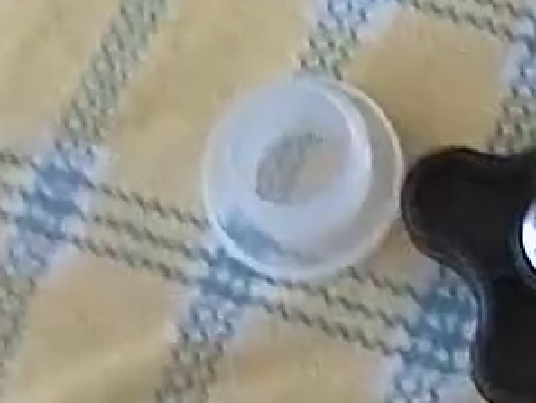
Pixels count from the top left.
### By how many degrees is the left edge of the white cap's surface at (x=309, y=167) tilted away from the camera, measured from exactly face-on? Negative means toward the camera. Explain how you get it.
Normal (right, down, forward): [-0.24, -0.18, -0.95]
Result: 12

